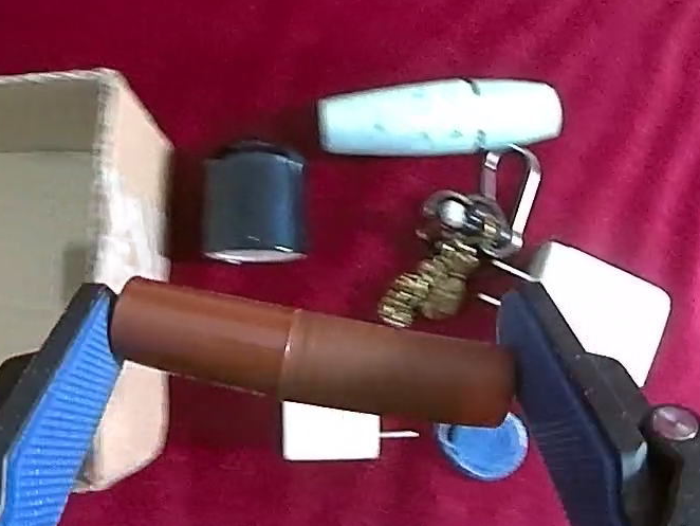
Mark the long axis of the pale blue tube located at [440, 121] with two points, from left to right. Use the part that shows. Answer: [317, 130] and [563, 110]
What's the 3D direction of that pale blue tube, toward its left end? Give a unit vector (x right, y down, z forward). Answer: [-1.00, 0.08, -0.02]
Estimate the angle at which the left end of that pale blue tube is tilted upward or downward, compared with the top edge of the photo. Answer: Down by 5 deg.
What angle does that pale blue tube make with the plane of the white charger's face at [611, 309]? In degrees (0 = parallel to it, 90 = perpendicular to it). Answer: 1 deg.
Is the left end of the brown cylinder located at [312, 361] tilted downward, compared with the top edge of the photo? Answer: No.
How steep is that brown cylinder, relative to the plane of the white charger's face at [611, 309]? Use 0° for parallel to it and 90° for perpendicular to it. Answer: 0 deg.
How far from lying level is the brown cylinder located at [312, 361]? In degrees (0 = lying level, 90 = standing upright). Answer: 2 deg.
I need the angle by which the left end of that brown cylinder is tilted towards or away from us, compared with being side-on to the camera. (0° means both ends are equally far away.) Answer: Away by 3 deg.
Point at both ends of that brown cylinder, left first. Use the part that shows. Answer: [111, 316] and [516, 390]
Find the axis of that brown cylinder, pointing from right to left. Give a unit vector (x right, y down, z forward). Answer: [-0.99, -0.17, 0.02]
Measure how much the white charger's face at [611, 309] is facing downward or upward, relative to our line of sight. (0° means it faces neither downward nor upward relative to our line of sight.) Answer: Up by 6 deg.
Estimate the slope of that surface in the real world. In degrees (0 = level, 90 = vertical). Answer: 3 deg.
